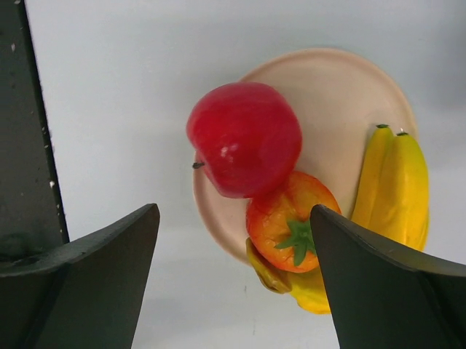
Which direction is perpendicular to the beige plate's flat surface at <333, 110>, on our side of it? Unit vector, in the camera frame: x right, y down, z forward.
x=0.10, y=0.32, z=-0.94
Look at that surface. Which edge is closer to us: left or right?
left
